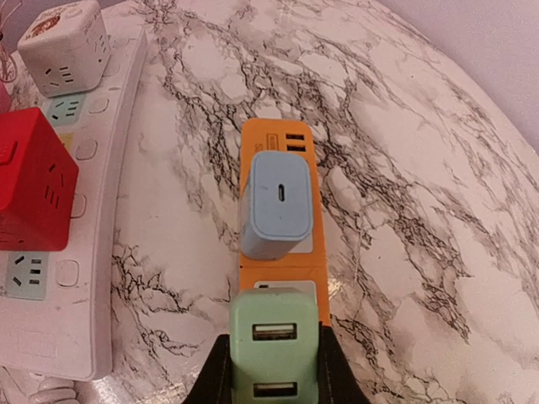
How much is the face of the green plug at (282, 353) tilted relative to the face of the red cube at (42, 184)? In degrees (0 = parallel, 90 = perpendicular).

82°

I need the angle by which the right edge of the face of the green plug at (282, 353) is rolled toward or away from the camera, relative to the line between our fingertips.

1° away

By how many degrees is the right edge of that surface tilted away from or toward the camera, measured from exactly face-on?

5° away

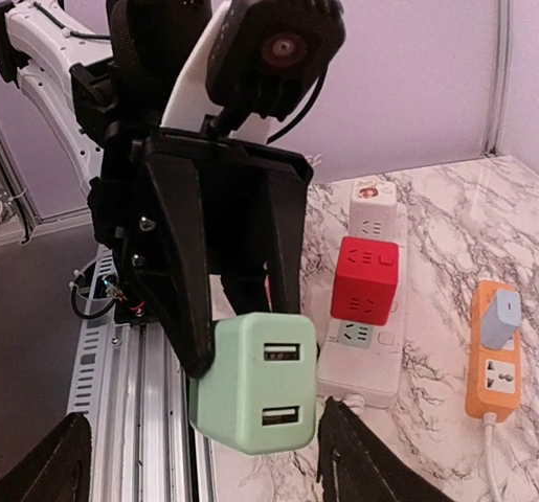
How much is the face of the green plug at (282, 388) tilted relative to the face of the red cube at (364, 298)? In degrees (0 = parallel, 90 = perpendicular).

72°

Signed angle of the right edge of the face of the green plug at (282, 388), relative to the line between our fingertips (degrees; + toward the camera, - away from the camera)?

-18

